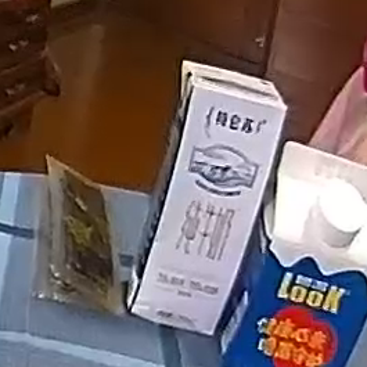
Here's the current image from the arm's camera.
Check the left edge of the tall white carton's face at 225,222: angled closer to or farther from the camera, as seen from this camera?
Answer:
closer
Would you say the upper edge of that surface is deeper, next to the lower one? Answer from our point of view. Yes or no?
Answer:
no
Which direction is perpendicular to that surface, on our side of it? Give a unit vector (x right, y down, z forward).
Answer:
[0.10, 0.40, -0.91]
